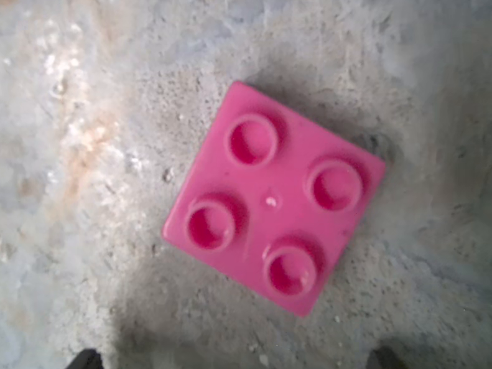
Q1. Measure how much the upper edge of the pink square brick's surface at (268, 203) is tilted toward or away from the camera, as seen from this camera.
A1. 10° toward.

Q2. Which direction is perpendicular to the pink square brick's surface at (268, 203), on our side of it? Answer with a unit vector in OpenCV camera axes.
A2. [-0.06, 0.13, -0.99]

